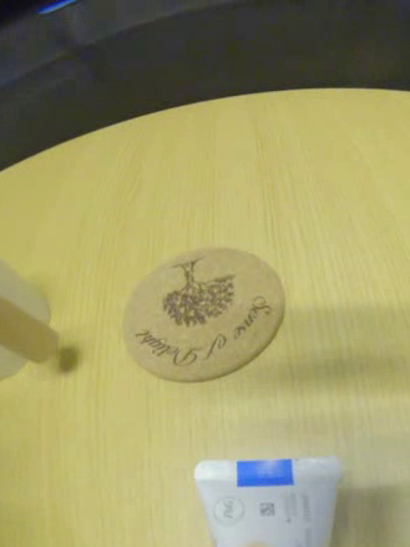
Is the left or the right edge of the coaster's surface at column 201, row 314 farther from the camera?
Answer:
Left.
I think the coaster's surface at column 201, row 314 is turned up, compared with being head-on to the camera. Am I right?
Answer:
Yes.
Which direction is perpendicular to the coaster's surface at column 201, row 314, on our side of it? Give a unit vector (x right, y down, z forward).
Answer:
[-0.25, -0.62, -0.74]
